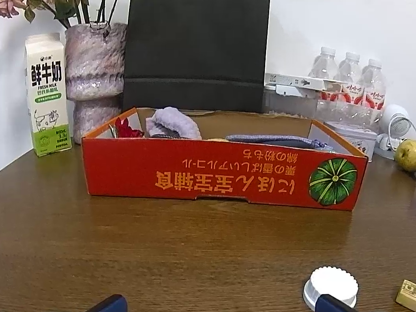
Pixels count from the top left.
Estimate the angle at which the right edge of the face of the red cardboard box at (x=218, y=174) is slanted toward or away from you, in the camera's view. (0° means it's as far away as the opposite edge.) 1 degree toward me
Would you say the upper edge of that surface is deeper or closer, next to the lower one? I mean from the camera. Closer
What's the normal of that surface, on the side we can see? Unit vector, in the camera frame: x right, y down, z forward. [-0.05, 0.34, -0.94]
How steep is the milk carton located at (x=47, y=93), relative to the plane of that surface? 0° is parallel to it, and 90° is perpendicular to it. 3 degrees
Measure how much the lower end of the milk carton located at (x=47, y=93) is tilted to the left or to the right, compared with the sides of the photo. 4 degrees to the right
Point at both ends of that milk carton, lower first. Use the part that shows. (x=54, y=152) and (x=45, y=33)
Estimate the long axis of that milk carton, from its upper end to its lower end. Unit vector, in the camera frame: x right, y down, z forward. [-0.02, 0.96, 0.29]
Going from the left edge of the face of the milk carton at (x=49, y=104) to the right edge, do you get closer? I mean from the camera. No
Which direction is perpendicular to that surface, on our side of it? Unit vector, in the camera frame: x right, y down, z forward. [0.63, 0.24, -0.74]
